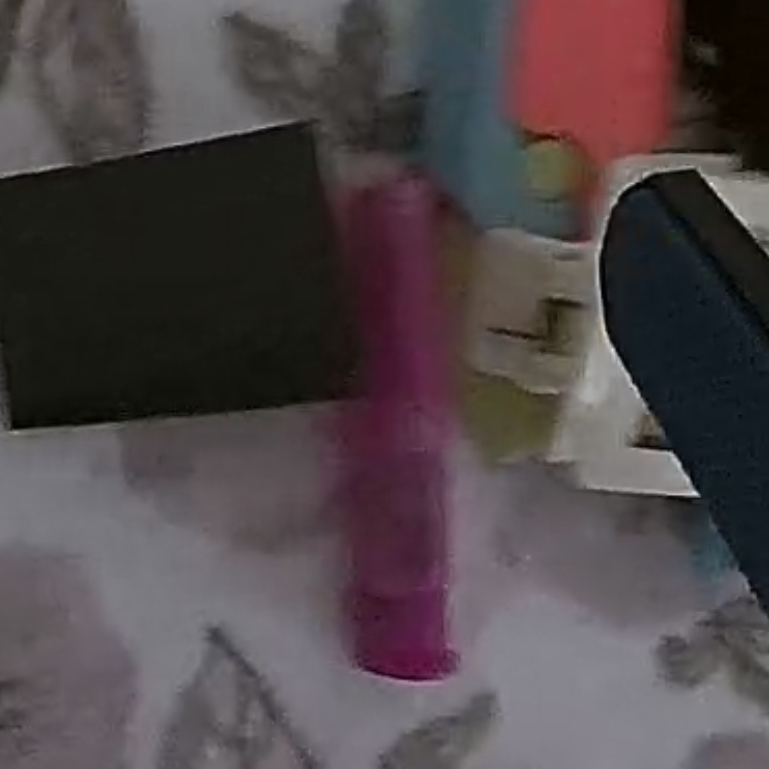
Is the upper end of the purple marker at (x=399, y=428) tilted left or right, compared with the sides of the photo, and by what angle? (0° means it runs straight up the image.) 1° right.
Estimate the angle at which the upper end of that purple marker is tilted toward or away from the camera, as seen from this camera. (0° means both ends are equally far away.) 7° toward the camera.
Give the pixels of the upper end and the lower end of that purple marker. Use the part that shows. (x=397, y=172) and (x=391, y=682)
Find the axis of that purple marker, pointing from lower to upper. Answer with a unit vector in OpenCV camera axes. [-0.02, -1.00, -0.09]
